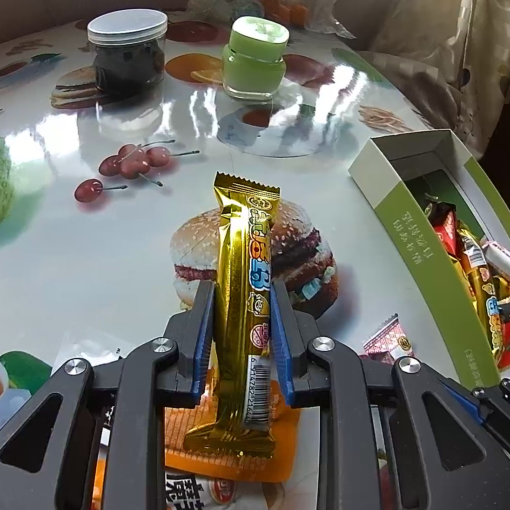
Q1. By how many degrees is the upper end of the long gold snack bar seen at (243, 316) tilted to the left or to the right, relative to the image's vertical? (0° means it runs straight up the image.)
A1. to the right by 2°

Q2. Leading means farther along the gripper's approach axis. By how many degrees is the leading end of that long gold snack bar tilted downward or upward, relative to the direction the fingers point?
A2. upward by 42°

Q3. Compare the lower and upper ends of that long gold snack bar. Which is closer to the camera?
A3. the lower end

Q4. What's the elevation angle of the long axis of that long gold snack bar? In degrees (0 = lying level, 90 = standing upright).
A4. 0°

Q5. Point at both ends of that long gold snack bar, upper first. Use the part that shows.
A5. (248, 174) and (237, 457)

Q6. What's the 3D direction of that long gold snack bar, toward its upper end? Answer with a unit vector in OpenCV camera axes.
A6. x=0.02, y=-0.90, z=0.43

